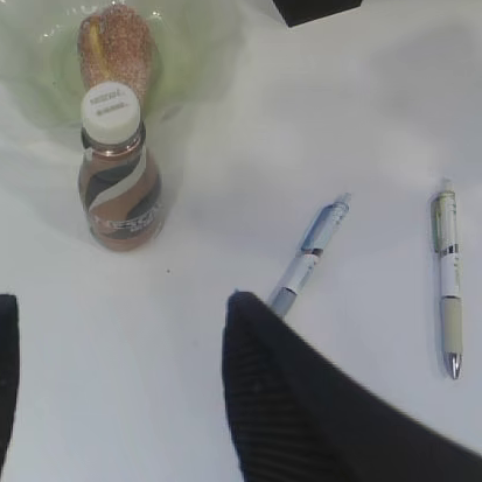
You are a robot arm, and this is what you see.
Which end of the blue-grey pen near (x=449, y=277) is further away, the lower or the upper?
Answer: Upper
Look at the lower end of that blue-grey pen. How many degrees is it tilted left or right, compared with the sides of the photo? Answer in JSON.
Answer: {"direction": "right", "degrees": 4}
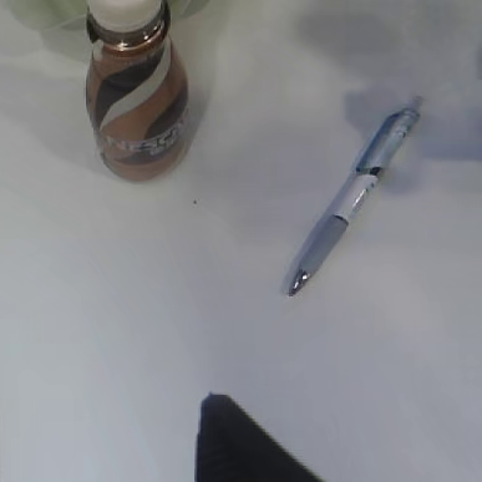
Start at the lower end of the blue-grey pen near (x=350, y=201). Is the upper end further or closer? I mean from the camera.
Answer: Further
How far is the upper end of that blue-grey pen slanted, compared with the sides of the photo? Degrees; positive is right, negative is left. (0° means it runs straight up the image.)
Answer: 32
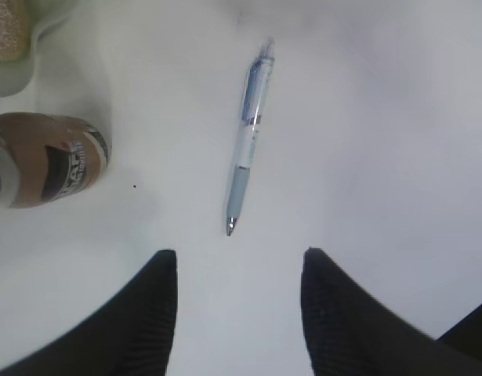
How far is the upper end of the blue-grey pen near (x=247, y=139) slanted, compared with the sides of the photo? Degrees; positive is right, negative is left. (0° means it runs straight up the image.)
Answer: 11
